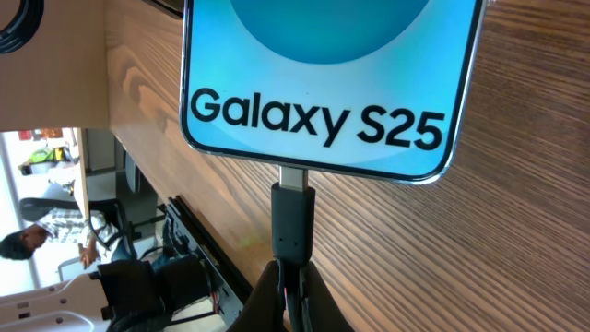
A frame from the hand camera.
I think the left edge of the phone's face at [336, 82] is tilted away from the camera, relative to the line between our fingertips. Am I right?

Yes

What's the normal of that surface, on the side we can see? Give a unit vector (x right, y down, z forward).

(-0.19, 0.15, -0.97)

